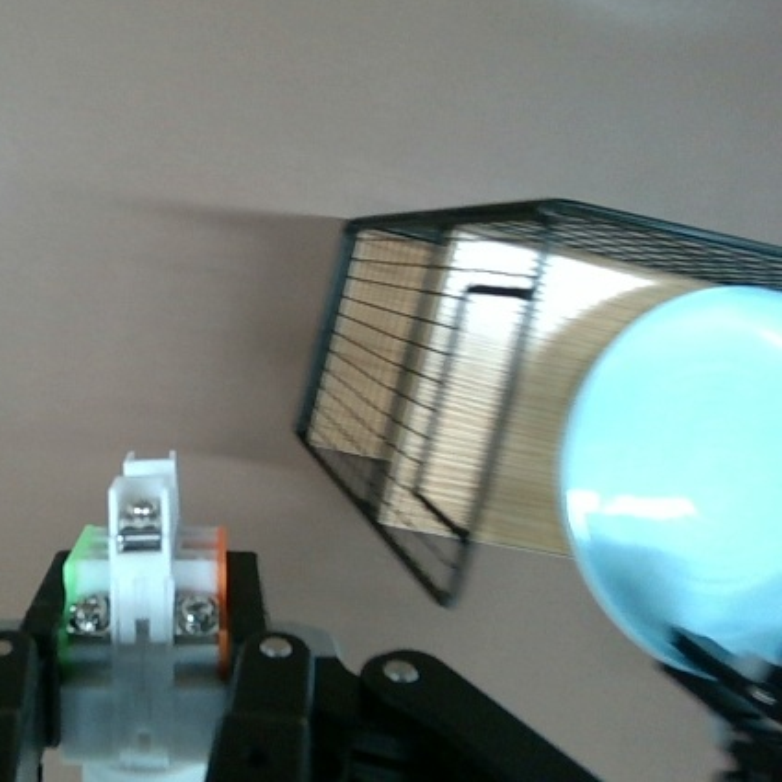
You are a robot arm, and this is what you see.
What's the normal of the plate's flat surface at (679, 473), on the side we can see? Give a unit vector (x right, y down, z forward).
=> [0.34, 0.17, -0.93]
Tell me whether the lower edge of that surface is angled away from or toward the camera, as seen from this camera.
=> away from the camera
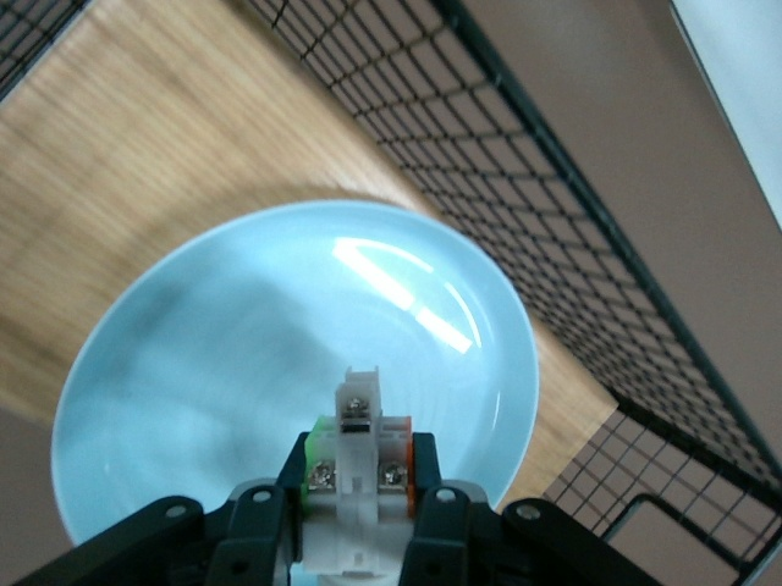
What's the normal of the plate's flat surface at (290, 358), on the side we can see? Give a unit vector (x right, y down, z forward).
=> [0.36, 0.30, -0.88]
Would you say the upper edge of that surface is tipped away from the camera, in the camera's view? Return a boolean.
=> false
